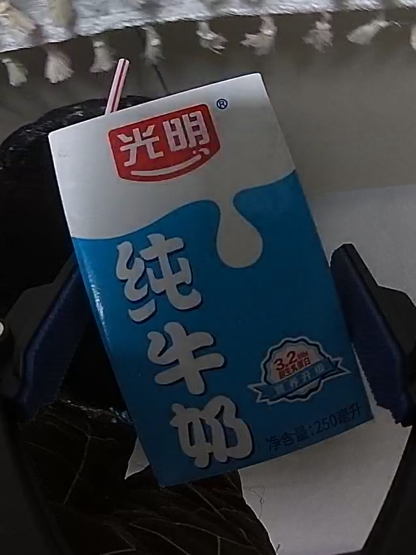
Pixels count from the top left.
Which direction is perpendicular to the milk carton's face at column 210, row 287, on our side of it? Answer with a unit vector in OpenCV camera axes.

(0.02, 0.00, -1.00)

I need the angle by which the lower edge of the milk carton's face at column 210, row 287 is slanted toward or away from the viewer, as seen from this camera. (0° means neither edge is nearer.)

1 degree away

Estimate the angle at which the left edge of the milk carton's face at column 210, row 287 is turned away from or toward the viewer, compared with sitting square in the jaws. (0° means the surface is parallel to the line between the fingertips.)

3 degrees toward

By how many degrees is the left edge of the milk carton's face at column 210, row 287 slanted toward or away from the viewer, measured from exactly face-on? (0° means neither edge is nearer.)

2 degrees toward

